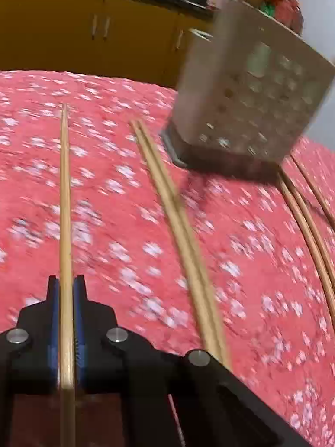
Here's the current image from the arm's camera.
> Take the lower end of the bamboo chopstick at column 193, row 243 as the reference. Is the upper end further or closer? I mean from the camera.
further
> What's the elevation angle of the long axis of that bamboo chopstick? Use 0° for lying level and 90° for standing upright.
1 deg
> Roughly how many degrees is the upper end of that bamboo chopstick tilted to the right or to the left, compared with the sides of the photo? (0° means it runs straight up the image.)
to the left by 20 deg
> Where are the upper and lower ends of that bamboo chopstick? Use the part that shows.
column 138, row 120 and column 228, row 372
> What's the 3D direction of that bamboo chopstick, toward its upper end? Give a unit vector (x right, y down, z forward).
[-0.28, -0.79, 0.54]
